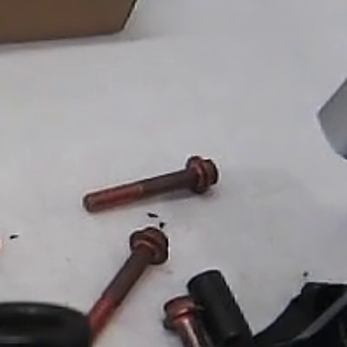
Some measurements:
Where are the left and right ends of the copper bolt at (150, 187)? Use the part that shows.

(84, 204) and (218, 170)

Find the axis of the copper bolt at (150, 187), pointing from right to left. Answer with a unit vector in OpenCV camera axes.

(-0.81, 0.20, -0.55)

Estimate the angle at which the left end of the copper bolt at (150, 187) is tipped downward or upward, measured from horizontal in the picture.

14 deg downward

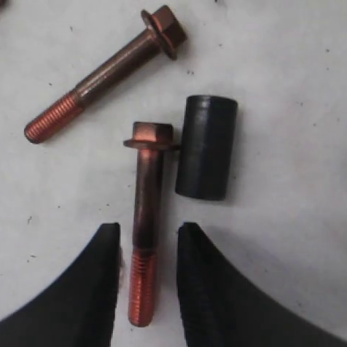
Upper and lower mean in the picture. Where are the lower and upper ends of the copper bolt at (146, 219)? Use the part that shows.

(139, 326) and (153, 123)

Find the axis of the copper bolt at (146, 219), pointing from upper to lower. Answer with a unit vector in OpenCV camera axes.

(-0.07, 0.99, 0.14)

